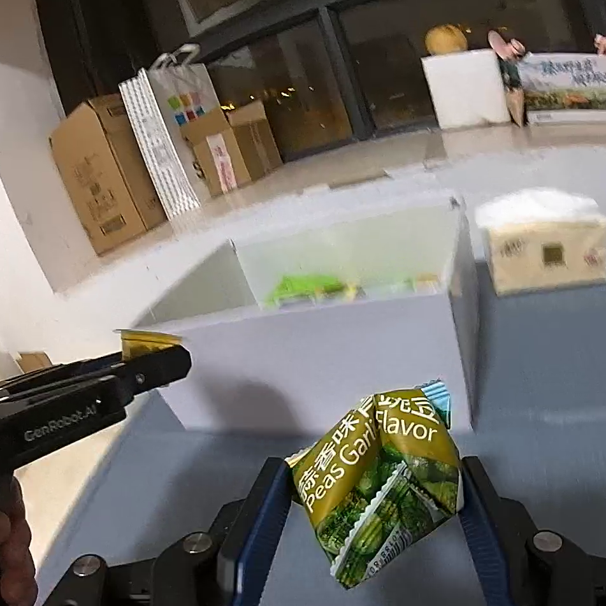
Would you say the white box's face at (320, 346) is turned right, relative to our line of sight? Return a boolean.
False
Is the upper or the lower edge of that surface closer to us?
Upper
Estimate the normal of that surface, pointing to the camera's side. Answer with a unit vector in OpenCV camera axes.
x=-0.35, y=0.54, z=-0.77
